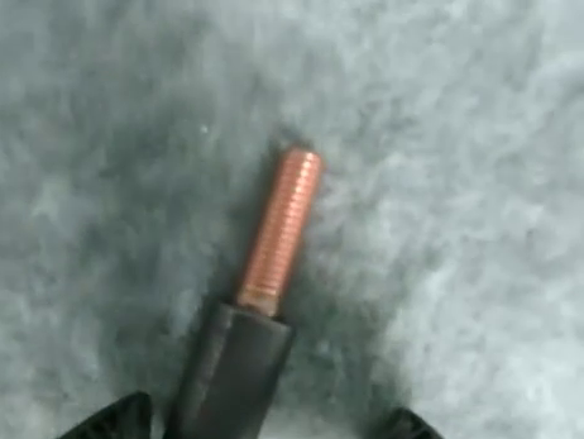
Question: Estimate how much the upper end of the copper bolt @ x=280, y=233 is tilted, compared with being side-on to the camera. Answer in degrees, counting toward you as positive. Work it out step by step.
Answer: Ends: upper x=307, y=150; lower x=255, y=311
Axis, lower to upper (right, down, forward): x=0.30, y=-0.95, z=0.04
Result: -1

